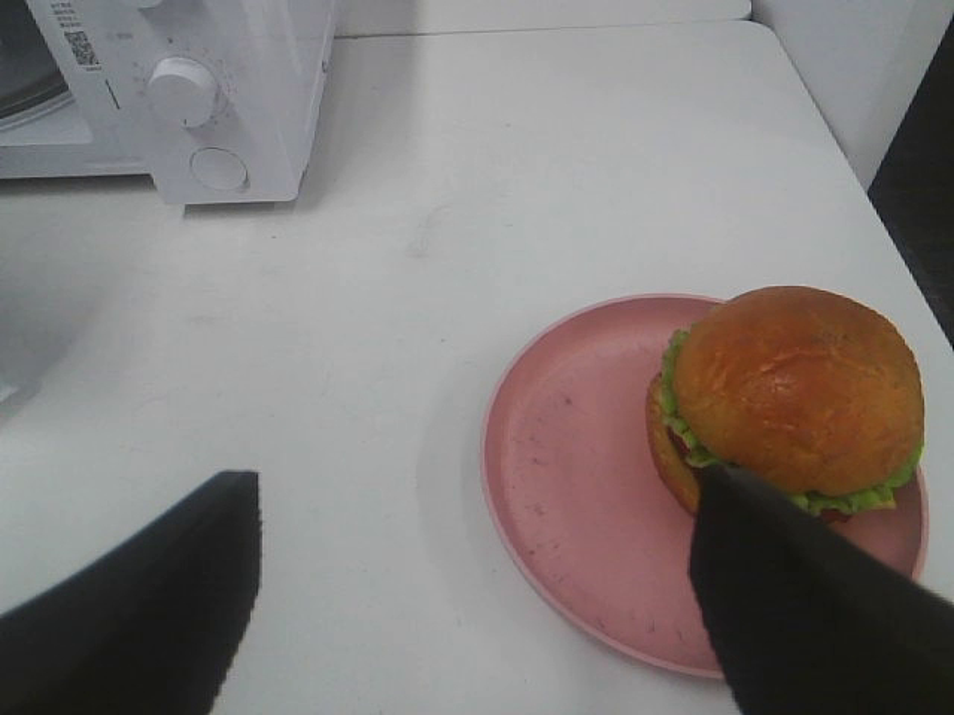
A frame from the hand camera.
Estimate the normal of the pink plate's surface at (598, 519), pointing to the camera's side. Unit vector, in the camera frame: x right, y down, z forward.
x=-0.01, y=-0.61, z=-0.79
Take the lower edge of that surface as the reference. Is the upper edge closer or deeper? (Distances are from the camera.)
deeper
